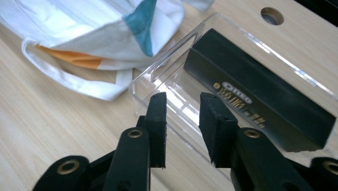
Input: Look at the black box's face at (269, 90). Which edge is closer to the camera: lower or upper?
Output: the lower edge
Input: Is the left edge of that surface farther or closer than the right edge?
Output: closer
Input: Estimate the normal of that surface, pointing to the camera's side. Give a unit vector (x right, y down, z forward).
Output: (0.10, -0.35, -0.93)
